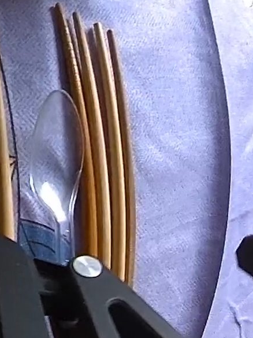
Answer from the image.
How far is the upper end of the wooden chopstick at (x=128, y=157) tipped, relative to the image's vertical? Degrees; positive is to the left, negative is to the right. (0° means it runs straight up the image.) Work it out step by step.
Ends: upper (x=109, y=30); lower (x=128, y=286)
Result: 4
